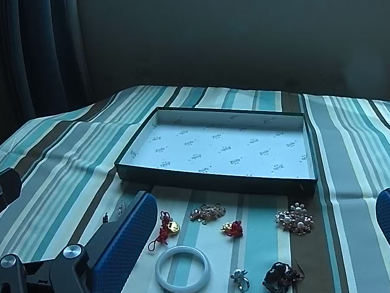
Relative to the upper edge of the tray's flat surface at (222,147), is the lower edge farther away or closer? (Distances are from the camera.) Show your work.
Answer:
Normal (right, down, forward): [-0.10, -0.81, -0.57]
Result: closer
